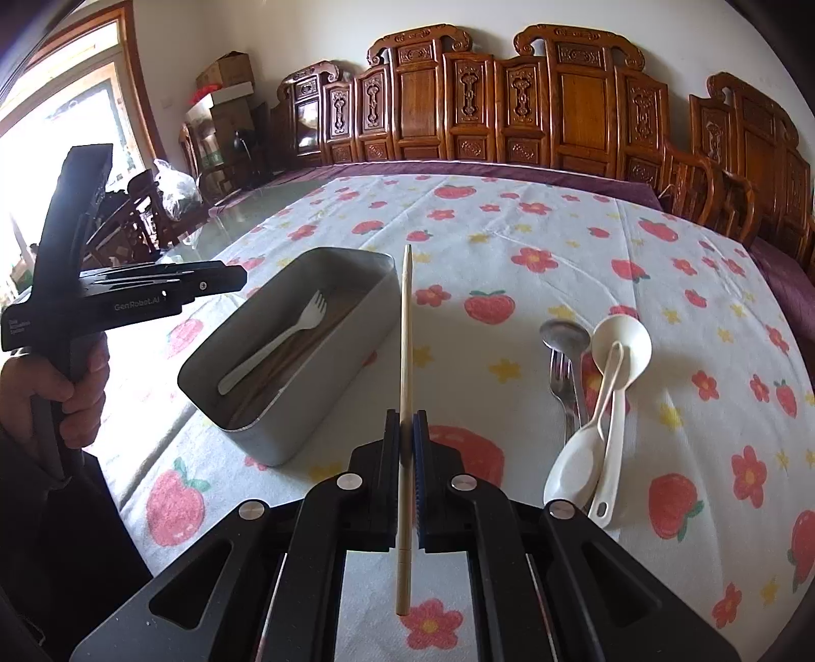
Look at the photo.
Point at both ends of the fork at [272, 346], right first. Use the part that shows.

[329, 303] and [217, 391]

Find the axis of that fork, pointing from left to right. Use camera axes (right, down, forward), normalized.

(0.72, -0.58, 0.37)

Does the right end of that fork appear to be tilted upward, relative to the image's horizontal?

Yep.

